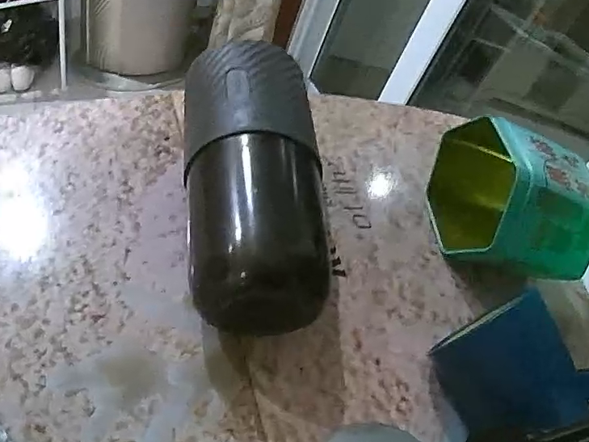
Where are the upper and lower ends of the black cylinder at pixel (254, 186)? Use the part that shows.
(239, 40) and (265, 336)

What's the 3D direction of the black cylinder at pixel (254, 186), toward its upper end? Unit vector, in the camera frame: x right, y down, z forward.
(-0.09, -0.85, 0.52)

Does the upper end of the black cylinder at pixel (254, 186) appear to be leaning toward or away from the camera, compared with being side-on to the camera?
Away.

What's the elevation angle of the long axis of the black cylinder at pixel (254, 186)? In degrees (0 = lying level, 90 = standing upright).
8°.

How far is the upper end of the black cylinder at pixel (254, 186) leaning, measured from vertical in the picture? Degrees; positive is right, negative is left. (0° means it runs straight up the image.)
-5

